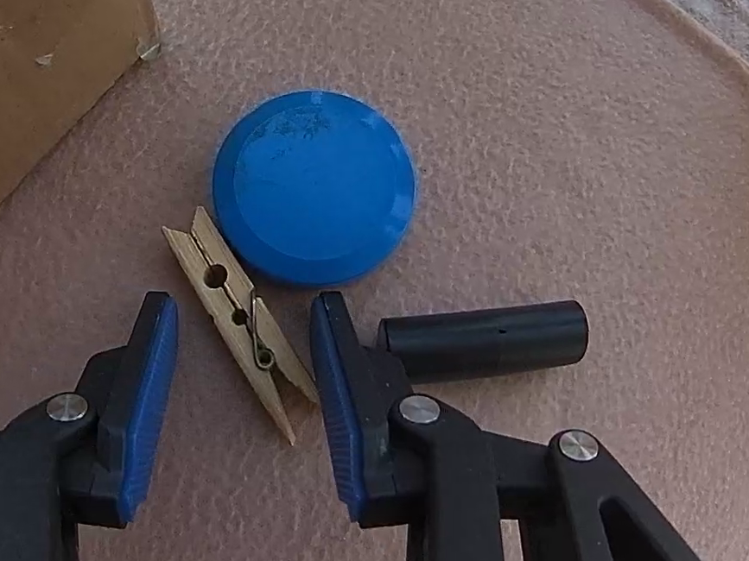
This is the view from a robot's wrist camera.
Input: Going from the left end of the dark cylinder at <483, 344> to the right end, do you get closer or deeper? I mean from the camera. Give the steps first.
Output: Ends: right <588, 330>; left <378, 354>
Axis, left to right (right, down, forward): (0.99, -0.04, 0.16)
Result: Deeper
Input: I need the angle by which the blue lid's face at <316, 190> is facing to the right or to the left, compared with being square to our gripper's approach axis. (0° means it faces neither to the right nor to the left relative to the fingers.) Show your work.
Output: Normal (right, down, forward): (0.17, -0.14, -0.97)
Fingers: (-0.23, -0.45, 0.86)
Result: 5° left
